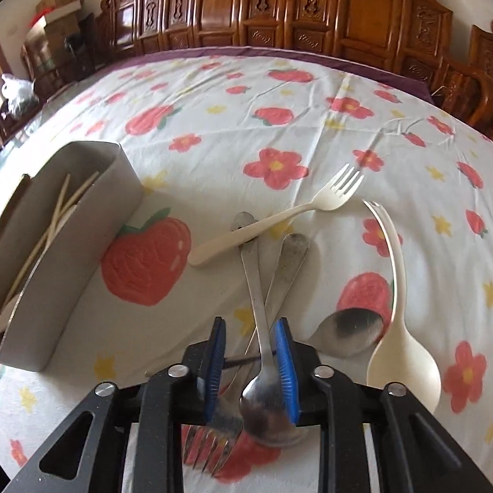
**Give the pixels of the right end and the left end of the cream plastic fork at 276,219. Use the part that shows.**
366,181 and 187,261

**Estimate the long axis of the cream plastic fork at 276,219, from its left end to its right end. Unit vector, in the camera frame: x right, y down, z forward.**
[0.89, -0.42, 0.17]

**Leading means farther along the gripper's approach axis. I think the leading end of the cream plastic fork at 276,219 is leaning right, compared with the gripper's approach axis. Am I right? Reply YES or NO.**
YES

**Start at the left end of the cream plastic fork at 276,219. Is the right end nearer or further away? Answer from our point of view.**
Further away

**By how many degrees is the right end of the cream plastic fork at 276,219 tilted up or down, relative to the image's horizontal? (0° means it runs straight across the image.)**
24 degrees up

